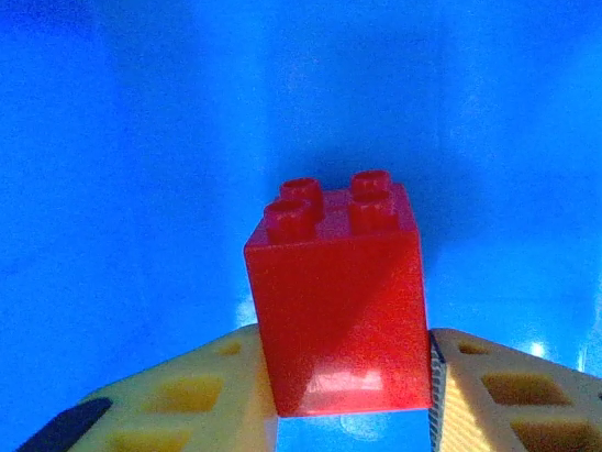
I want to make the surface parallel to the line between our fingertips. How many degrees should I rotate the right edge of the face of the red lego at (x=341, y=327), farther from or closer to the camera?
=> Turn it 1° farther from the camera.
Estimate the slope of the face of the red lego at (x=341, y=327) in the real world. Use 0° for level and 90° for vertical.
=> 5°.
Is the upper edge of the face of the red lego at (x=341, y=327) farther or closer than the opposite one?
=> Closer.
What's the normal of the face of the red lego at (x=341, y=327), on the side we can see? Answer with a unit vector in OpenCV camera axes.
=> x=-0.13, y=0.33, z=-0.93
